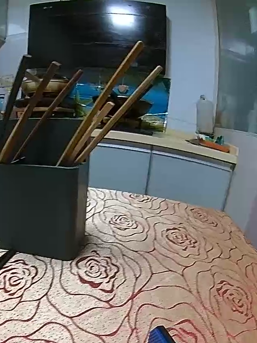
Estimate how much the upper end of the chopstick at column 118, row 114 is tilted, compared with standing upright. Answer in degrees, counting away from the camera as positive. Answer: 8
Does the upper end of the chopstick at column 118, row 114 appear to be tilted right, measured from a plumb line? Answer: Yes.
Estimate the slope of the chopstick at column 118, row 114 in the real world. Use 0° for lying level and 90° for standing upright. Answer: 55°.
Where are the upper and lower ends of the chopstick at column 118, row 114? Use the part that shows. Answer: column 162, row 67 and column 76, row 165
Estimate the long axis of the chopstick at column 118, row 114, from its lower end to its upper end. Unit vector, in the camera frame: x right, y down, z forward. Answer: x=0.66, y=-0.75, z=-0.03
